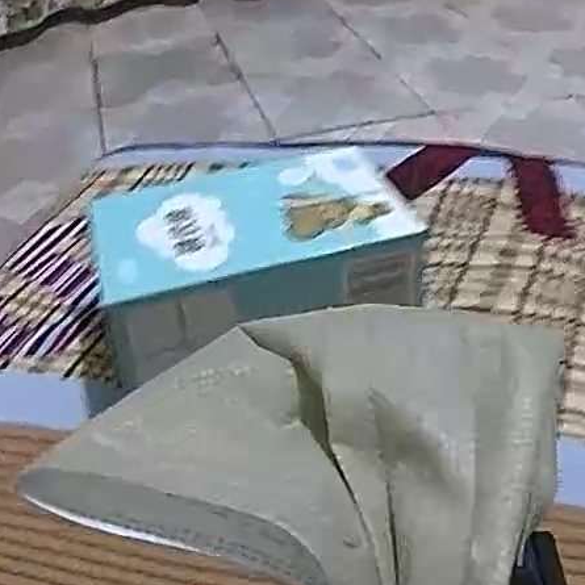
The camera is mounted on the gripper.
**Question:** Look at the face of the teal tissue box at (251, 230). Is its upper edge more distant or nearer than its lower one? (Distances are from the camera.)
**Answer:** More distant

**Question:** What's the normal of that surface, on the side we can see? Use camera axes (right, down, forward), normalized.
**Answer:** (-0.05, -0.79, -0.61)

